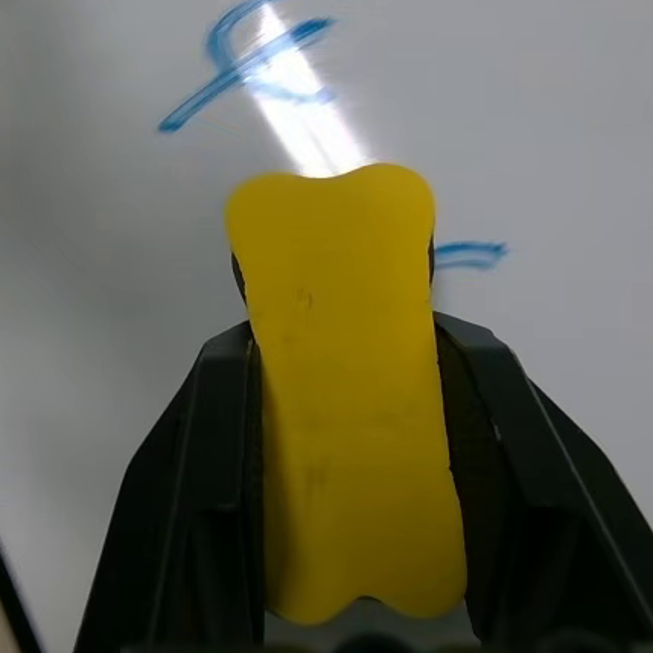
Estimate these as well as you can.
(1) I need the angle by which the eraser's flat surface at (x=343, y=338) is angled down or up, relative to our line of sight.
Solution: 18° up
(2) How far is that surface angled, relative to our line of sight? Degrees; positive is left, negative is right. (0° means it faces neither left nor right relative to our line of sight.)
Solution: -3
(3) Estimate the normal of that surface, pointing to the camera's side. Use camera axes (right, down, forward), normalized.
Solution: (0.03, -0.33, -0.94)
